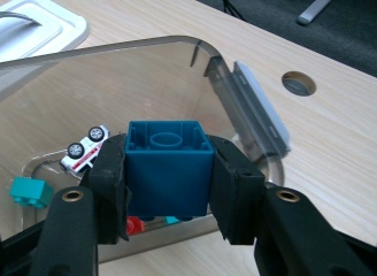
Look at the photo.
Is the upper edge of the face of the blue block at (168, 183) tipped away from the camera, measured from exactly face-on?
no
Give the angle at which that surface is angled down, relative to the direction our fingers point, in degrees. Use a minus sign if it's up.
1
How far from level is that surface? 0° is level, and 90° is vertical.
49°
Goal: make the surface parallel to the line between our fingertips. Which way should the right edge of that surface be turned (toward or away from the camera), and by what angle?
turn it away from the camera by 4°
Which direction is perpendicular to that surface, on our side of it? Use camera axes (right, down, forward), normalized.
(0.10, 0.32, -0.94)
